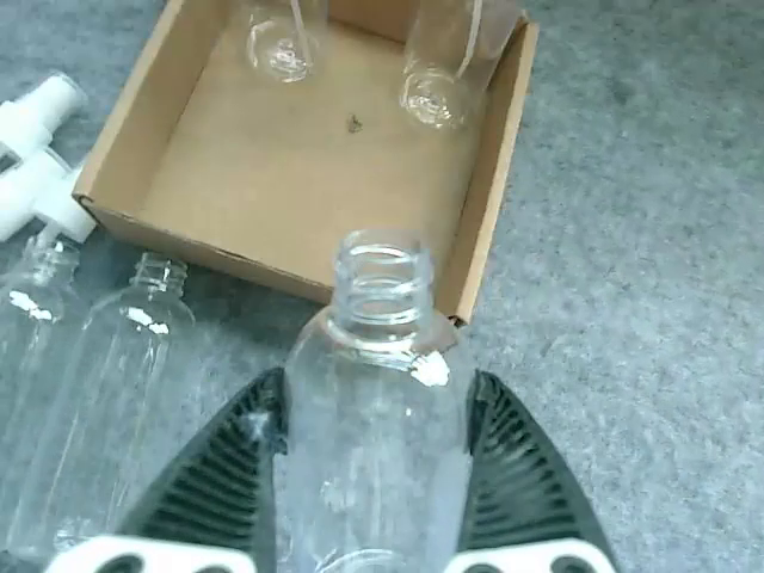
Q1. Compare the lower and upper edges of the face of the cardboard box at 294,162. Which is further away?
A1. Upper.

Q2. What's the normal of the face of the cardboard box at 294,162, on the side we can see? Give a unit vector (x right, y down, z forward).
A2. (0.14, -0.28, -0.95)

